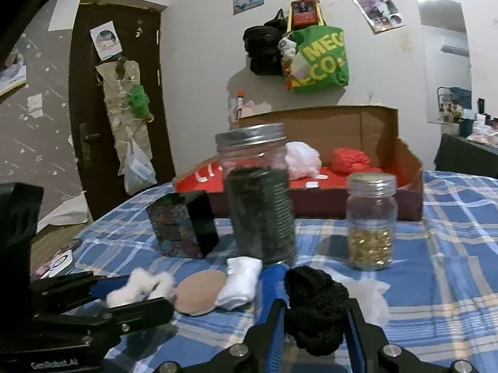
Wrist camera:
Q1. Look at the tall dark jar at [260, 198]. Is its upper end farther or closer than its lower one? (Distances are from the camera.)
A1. Closer.

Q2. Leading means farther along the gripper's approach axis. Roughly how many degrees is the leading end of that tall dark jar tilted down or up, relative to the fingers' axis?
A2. Down by 74 deg.

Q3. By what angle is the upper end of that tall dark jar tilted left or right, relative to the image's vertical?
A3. Left by 10 deg.

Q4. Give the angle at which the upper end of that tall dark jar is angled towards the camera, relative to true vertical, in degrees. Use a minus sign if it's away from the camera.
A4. -1

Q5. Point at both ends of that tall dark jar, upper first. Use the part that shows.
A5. [249, 126] and [274, 269]

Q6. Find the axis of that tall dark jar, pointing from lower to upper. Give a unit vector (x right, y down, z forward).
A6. [-0.19, -0.95, -0.25]

